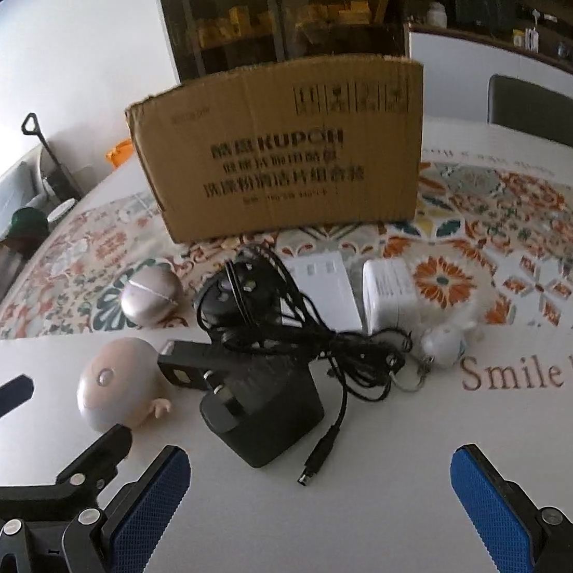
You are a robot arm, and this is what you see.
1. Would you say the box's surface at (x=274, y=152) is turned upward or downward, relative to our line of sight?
downward
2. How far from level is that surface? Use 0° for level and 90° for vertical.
90°
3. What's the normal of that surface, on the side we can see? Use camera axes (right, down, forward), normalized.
[-0.07, 0.71, -0.71]
